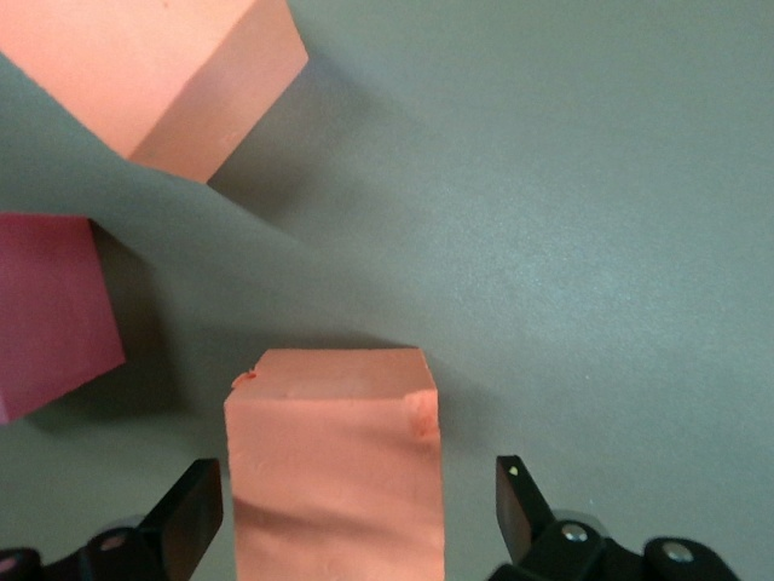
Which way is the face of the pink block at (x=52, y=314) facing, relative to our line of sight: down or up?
Up
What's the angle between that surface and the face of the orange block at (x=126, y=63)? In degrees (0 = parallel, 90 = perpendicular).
89°
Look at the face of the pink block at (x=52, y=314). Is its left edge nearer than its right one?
Yes
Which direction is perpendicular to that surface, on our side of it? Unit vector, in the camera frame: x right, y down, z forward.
x=0.98, y=-0.19, z=-0.06
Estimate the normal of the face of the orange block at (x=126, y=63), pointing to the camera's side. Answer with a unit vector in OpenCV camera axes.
x=-0.01, y=0.13, z=-0.99
